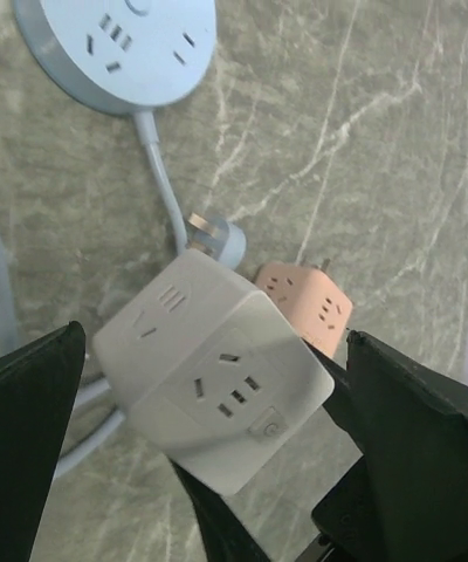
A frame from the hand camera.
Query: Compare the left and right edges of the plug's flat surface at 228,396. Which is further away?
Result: right
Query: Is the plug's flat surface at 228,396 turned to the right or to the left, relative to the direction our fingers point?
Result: right
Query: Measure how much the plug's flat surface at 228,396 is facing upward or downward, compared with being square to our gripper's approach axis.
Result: 34° up
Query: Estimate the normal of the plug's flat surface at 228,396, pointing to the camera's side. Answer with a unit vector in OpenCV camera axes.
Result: (0.43, 0.25, -0.87)
